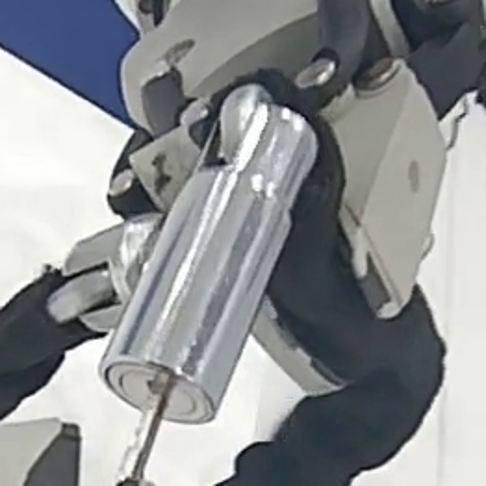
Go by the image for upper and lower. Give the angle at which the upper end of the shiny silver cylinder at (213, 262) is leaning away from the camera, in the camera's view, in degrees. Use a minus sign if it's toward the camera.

34

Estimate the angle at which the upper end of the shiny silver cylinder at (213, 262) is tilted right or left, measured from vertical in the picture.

Right by 23°.

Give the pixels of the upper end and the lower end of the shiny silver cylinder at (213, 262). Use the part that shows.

(284, 97) and (148, 413)

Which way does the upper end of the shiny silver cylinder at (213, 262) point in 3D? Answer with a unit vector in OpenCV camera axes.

(0.31, -0.76, 0.57)

